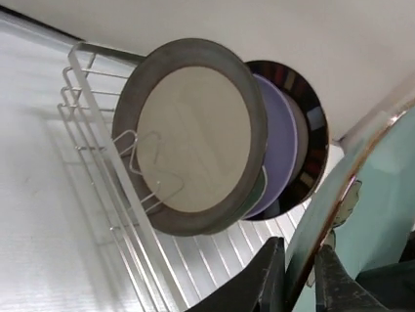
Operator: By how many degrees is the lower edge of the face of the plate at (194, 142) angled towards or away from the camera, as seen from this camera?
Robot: towards by 7°
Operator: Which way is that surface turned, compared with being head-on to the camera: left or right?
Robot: left
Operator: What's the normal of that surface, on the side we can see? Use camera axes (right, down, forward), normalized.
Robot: [-0.62, -0.07, -0.78]
